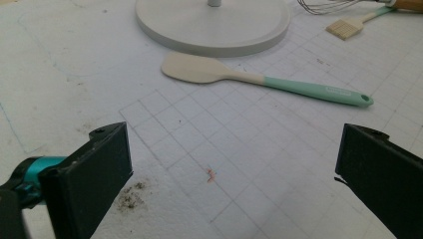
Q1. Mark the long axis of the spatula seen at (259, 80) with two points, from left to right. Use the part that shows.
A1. (161, 62) and (373, 102)

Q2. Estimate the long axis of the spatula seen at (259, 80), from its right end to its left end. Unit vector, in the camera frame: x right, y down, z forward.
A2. [-0.97, -0.21, 0.14]

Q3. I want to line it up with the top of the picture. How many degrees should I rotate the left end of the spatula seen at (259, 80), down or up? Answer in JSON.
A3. {"turn": "down", "degrees": 11}

